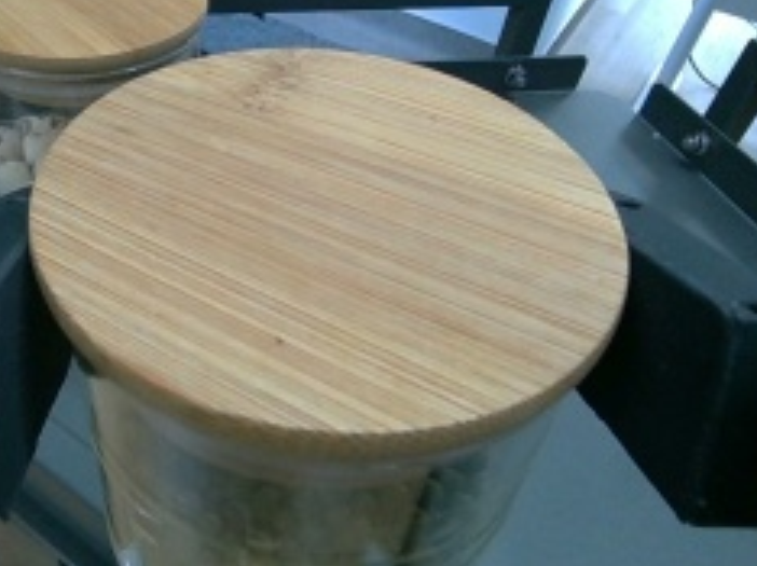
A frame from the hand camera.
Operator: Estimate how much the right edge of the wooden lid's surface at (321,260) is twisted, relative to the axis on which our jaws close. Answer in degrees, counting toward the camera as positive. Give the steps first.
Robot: Normal (right, down, forward): (0.15, -0.64, -0.76)
Line between the fingertips: (0.98, -0.01, 0.19)
Result: -1
